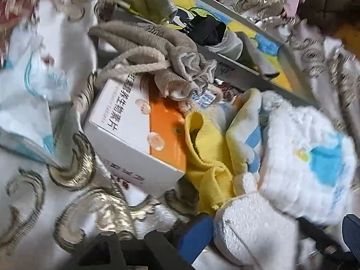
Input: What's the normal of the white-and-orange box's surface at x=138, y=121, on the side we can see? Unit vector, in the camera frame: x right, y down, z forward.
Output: [0.59, -0.55, -0.59]
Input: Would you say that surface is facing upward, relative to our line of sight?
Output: yep
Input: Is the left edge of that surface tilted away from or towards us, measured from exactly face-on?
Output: towards us
